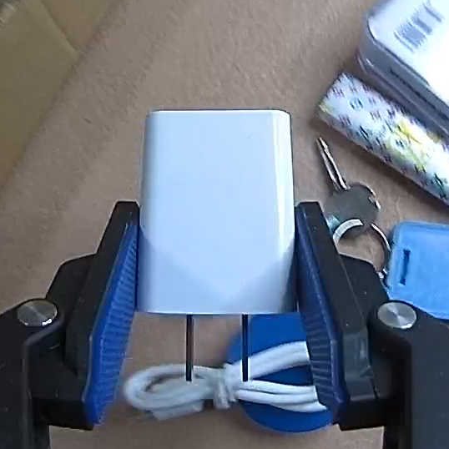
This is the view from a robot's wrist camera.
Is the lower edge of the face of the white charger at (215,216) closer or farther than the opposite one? Closer.
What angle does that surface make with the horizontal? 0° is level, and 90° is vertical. 5°.
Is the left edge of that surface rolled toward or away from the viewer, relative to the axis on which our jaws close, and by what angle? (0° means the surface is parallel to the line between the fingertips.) Away by 3°.
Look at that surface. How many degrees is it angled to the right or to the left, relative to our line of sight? Left by 3°.
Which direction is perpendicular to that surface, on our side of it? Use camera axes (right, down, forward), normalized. [-0.04, -0.18, -0.98]
